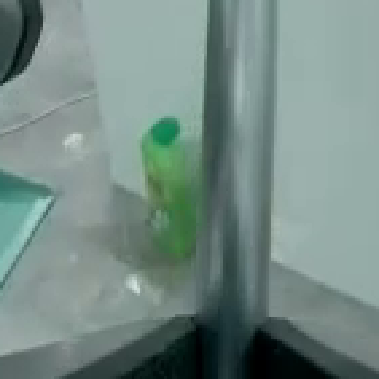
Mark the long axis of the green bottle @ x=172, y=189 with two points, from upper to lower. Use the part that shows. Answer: x=164, y=119 and x=180, y=259
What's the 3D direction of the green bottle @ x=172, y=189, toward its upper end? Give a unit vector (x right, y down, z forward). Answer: [-0.08, -0.85, -0.52]
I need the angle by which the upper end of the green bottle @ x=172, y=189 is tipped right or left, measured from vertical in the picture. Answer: 6 deg left.
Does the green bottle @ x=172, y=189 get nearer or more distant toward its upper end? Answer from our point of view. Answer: Nearer.
